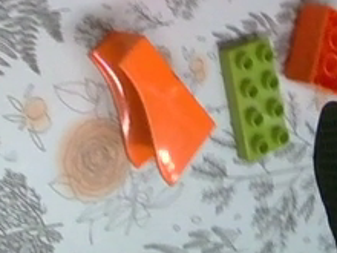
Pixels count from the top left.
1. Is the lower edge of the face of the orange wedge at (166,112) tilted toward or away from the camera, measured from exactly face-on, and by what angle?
away by 13°
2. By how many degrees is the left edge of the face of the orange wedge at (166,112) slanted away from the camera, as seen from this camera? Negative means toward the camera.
-35
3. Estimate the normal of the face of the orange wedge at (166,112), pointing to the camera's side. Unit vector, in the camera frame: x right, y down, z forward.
x=0.57, y=0.20, z=-0.80
